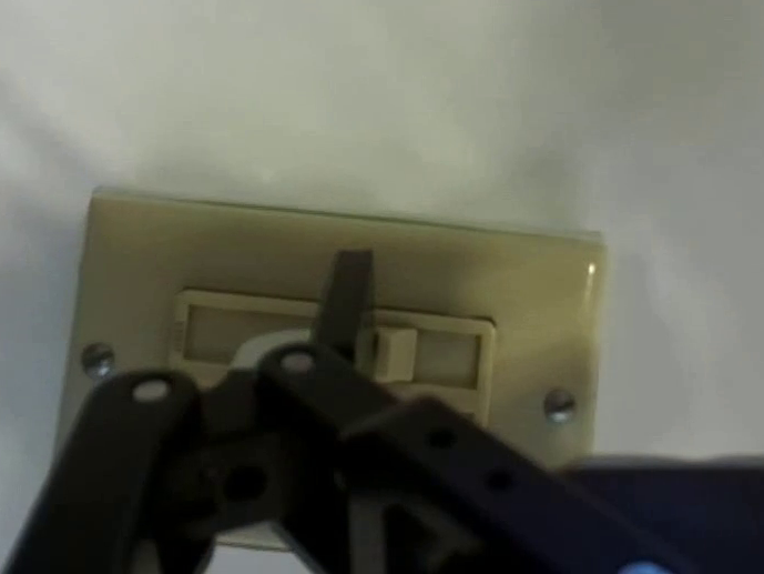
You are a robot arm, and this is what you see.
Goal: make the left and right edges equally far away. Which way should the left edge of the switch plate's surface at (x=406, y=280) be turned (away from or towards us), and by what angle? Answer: turn it 2° towards us
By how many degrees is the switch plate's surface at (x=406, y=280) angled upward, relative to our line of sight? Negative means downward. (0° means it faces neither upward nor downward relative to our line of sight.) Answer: -6
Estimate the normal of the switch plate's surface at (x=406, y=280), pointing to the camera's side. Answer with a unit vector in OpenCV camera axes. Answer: (-0.07, 0.12, -0.99)
